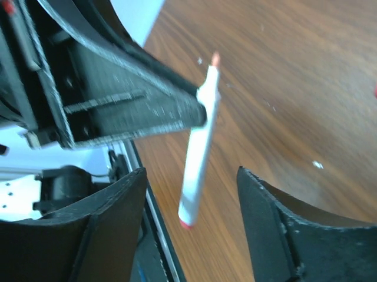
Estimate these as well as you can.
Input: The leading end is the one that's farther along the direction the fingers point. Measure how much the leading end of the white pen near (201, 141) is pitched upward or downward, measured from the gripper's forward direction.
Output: 64° up.
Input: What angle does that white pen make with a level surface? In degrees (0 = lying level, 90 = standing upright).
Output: 15°.
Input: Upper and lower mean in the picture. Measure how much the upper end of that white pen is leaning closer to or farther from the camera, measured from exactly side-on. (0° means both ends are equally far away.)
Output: 26° closer.
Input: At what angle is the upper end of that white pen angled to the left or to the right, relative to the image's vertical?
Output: 12° right.
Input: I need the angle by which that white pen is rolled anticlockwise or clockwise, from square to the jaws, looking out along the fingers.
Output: 11° clockwise.
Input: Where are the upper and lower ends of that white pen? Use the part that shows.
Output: (219, 53) and (183, 228)
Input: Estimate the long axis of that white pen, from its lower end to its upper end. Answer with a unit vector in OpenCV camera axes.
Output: x=0.16, y=-0.90, z=-0.39
